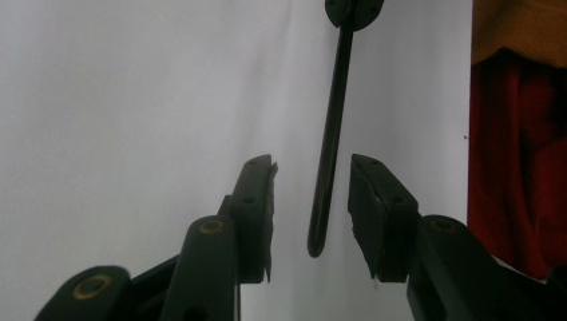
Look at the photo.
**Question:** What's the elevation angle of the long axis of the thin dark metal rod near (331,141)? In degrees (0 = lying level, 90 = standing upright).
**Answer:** 10°

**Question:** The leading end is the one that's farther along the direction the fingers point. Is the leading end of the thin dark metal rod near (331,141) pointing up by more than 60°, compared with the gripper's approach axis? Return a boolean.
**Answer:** false

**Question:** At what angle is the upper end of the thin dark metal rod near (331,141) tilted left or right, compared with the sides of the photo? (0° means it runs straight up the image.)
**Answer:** right by 9°

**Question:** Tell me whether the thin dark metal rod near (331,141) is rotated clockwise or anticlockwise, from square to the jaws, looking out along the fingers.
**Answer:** clockwise

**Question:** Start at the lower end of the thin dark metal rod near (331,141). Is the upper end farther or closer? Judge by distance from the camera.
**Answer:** farther

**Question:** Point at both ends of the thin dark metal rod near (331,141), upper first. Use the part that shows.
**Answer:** (349,17) and (313,256)

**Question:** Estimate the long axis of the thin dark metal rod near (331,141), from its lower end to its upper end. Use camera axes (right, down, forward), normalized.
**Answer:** (0.19, -0.91, 0.36)

